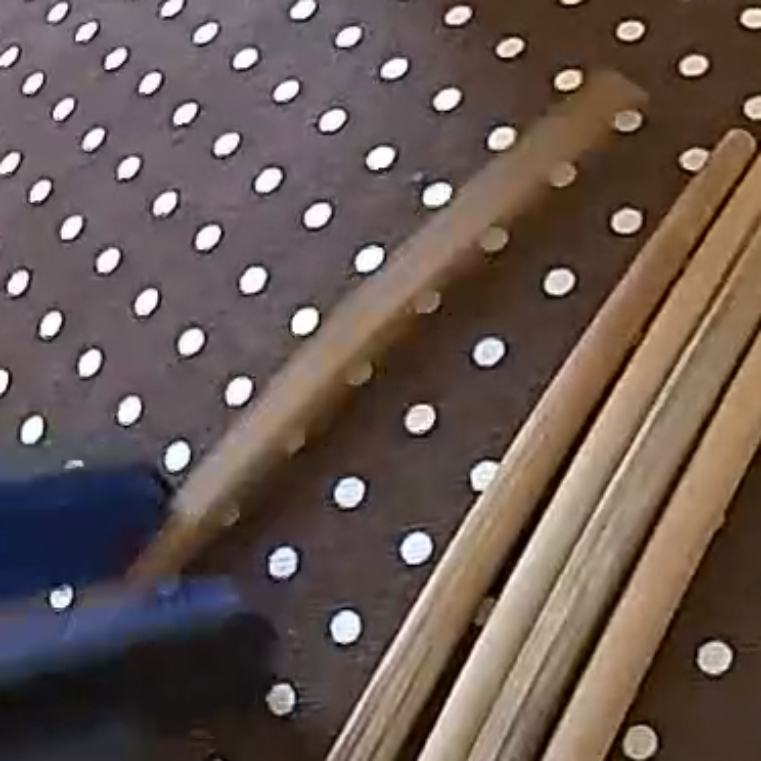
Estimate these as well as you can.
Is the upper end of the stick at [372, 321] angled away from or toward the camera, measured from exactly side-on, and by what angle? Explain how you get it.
Ends: upper [626, 79]; lower [142, 586]
Axis, lower to upper (right, down, forward): (0.69, -0.72, 0.07)
Result: Away by 6 degrees

